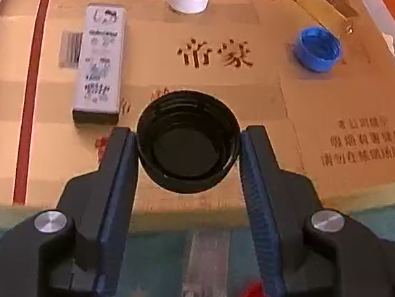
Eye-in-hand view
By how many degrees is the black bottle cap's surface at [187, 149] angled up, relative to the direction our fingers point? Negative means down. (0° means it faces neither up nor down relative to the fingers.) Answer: 35
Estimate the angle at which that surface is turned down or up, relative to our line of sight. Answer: up by 3 degrees
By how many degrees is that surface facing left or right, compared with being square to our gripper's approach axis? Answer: right by 5 degrees
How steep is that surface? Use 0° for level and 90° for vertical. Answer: 27 degrees
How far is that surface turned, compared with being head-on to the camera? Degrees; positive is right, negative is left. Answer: 4
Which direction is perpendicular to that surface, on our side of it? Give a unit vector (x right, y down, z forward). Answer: [0.10, -0.06, -0.99]
